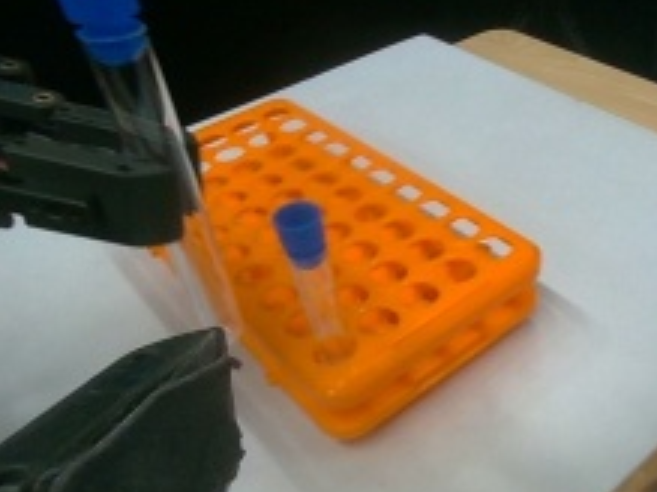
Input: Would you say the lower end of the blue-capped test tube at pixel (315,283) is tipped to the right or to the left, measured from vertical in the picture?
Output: right
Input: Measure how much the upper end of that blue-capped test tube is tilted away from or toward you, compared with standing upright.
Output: toward by 5 degrees
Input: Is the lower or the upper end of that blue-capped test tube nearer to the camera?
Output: upper
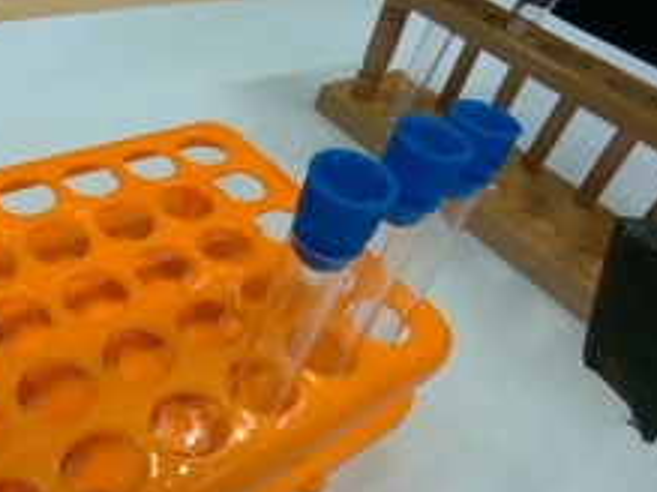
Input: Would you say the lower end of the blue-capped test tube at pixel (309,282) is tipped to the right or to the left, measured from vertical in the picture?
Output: left
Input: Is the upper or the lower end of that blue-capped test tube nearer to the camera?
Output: upper
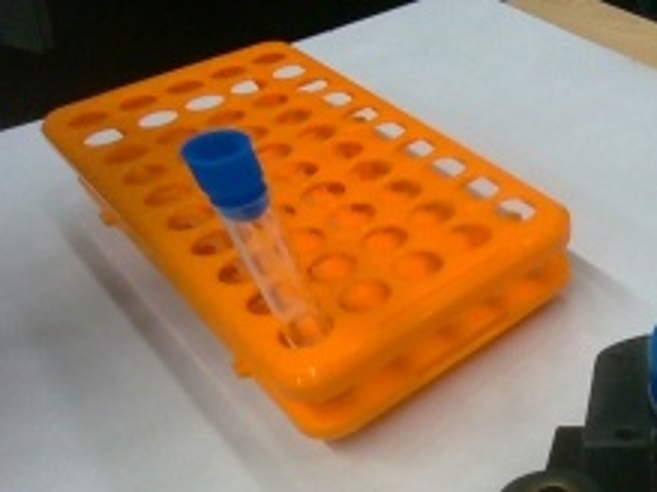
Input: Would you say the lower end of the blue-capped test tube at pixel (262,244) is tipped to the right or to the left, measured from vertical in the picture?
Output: right
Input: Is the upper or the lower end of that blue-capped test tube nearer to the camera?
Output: upper
